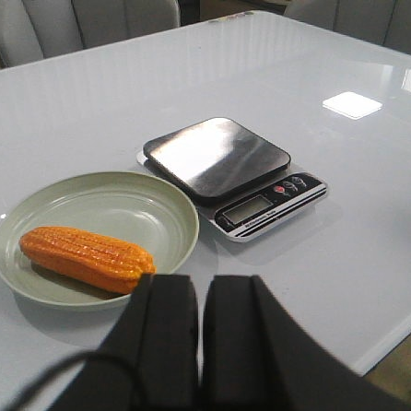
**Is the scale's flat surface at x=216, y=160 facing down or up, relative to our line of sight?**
Up.

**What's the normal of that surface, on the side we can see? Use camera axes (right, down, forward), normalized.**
x=0.01, y=-0.78, z=-0.62

